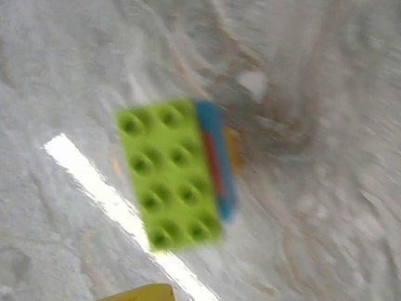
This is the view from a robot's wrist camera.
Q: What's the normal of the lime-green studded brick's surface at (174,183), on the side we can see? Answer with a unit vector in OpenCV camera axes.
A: [-0.16, 0.09, -0.98]
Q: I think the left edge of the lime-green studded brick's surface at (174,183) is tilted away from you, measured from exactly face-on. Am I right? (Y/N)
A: Y
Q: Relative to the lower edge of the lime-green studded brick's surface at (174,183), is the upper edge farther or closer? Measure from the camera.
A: Closer.
